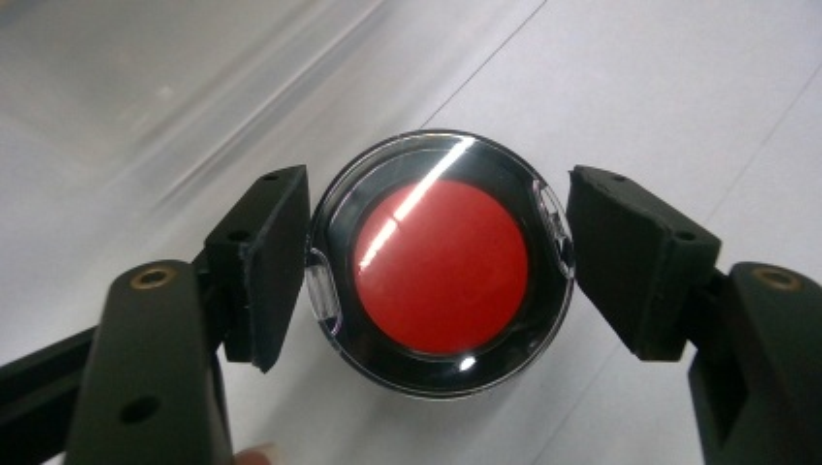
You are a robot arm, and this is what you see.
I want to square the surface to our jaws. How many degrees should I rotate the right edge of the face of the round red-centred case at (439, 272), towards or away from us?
0°

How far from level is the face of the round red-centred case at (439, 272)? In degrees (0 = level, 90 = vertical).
5°

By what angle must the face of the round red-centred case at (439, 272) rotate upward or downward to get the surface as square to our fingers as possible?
Turn it 27° down

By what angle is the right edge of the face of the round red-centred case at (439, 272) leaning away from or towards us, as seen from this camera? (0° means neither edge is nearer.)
4° away

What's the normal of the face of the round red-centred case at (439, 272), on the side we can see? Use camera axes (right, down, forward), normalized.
[0.01, -0.16, -0.99]

